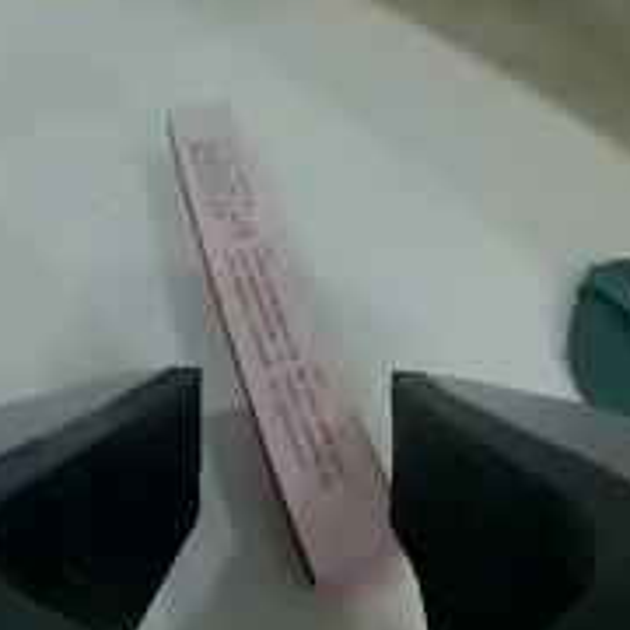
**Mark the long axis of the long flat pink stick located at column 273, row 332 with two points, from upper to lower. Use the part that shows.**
column 191, row 103 and column 375, row 579

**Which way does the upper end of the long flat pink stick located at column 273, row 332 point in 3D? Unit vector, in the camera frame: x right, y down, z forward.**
x=-0.37, y=-0.85, z=0.37

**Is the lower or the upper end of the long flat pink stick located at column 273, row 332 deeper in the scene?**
Upper.

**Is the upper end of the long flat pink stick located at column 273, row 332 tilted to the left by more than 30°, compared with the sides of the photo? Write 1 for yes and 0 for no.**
0

